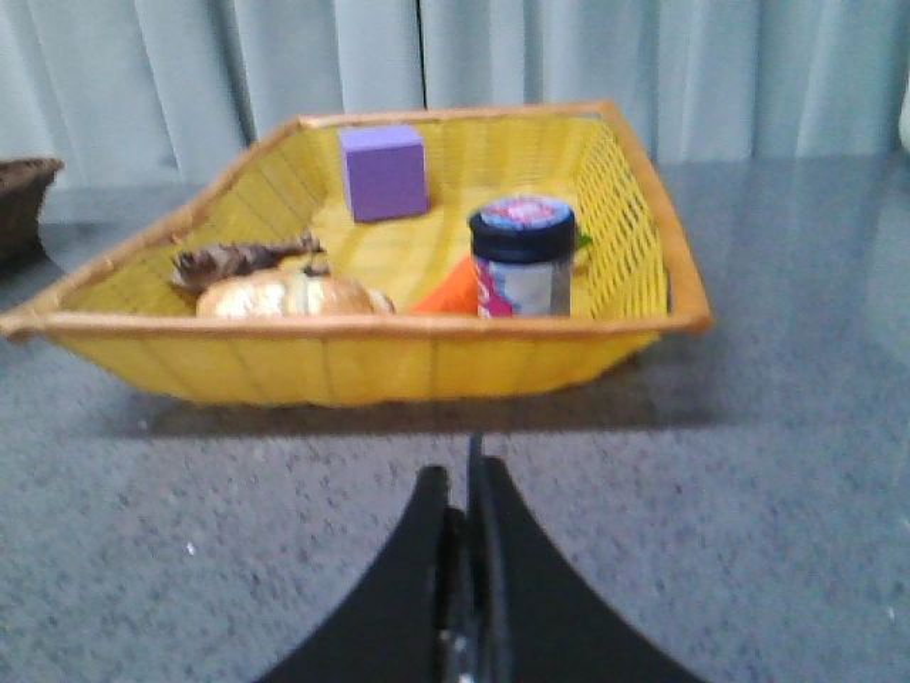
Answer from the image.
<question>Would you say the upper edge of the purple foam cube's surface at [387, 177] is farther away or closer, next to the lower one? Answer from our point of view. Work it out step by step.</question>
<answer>Normal (right, down, forward): [0.26, 0.50, -0.83]
Result: closer</answer>
